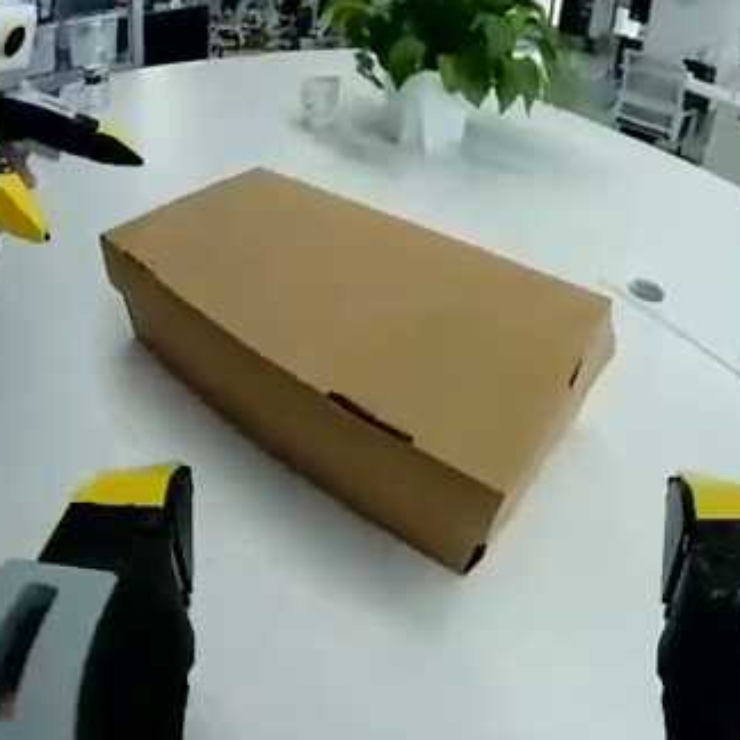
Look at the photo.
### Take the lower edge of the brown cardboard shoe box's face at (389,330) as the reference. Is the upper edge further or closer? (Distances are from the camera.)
Further.

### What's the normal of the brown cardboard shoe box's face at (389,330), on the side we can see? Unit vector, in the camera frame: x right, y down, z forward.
[0.03, -0.71, -0.70]

